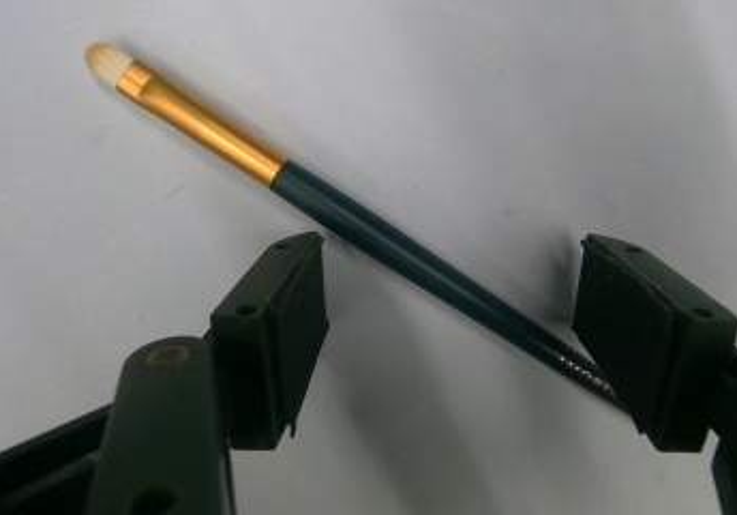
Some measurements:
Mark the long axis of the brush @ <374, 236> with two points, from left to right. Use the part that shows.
<87, 50> and <627, 400>

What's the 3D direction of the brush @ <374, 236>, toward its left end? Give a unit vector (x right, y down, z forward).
x=-0.84, y=-0.54, z=-0.09

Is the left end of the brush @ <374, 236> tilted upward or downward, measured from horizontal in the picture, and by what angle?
up by 33 degrees

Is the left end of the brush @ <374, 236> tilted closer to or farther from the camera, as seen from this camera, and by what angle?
closer by 7 degrees

